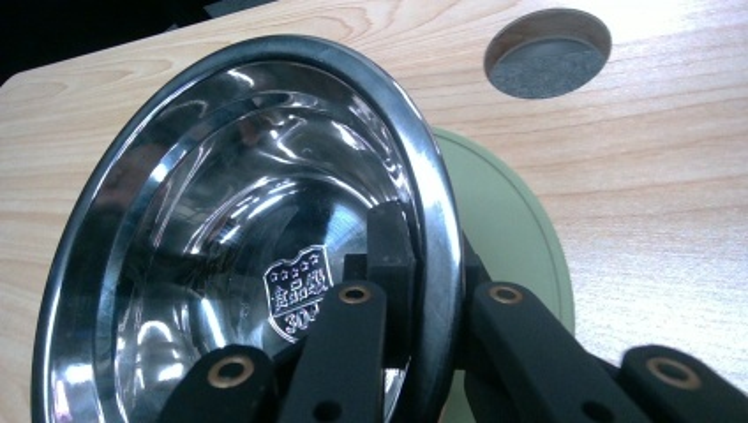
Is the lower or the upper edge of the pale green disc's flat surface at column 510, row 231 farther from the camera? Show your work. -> Normal (right, down, forward): [-0.38, -0.40, -0.84]
Result: Upper.
